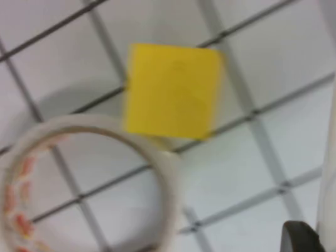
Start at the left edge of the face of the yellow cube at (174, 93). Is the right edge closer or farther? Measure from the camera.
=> closer
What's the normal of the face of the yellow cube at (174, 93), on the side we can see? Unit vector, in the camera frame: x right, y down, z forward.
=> [-0.18, 0.08, -0.98]
